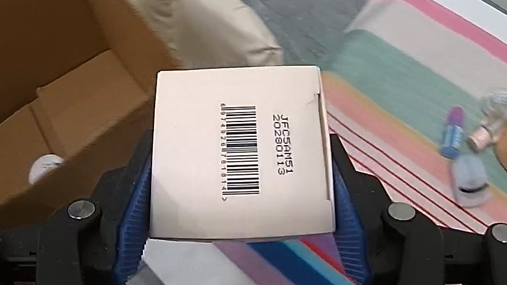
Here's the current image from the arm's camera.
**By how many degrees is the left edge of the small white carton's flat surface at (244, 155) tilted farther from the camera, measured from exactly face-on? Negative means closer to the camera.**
3

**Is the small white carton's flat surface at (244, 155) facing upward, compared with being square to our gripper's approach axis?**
Yes.

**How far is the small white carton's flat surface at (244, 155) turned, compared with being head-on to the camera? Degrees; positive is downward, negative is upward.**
-11

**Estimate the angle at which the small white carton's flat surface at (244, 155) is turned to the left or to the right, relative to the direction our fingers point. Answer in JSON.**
{"direction": "left", "degrees": 6}

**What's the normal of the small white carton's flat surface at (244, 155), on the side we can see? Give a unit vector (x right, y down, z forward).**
x=-0.03, y=-0.22, z=-0.97

